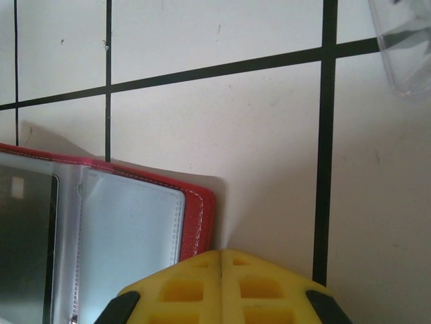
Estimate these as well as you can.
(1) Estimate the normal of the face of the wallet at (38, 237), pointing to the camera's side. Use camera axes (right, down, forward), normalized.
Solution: [-0.45, 0.02, -0.89]
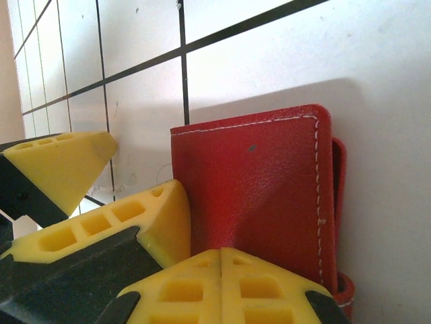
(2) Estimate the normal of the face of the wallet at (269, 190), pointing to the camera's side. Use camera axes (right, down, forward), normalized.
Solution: [-0.73, 0.11, -0.67]
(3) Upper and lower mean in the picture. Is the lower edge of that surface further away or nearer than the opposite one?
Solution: Further away
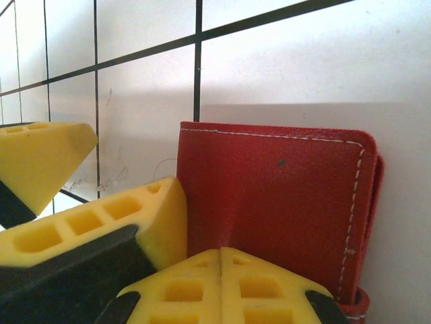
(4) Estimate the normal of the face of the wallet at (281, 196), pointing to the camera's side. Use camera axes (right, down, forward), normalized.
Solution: [-0.65, 0.04, -0.76]
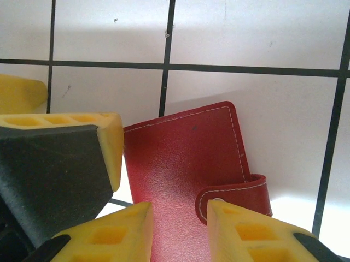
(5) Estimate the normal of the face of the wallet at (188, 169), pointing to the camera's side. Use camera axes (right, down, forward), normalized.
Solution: [-0.27, 0.05, -0.96]
